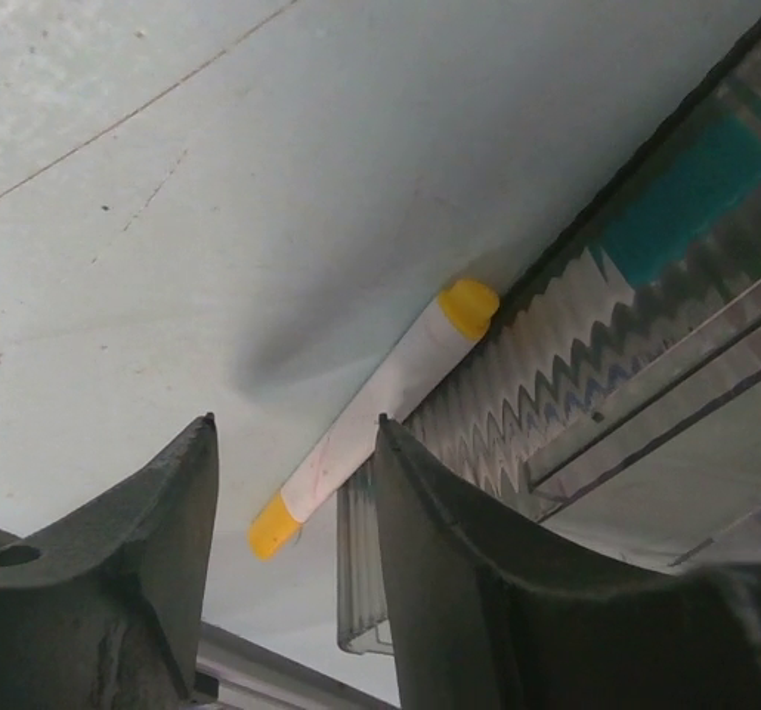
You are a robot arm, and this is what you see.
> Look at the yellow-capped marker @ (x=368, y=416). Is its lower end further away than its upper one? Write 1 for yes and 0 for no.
1
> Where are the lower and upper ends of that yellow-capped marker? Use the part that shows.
(x=253, y=551) and (x=482, y=282)
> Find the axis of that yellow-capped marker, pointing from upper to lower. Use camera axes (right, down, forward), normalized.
(-0.49, 0.62, 0.61)
